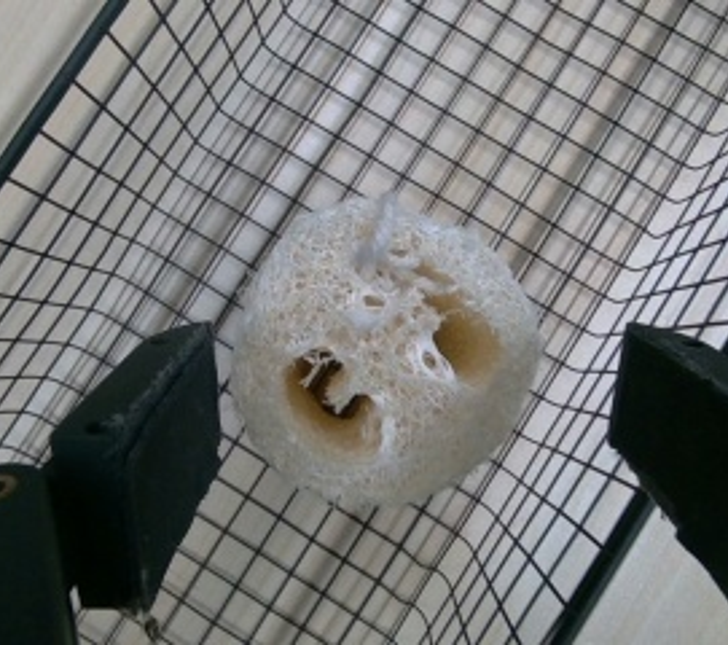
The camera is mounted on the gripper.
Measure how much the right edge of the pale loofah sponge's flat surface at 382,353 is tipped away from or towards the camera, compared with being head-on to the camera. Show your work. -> Normal (right, down, forward): (0.04, 0.20, -0.98)
Result: 4 degrees away.
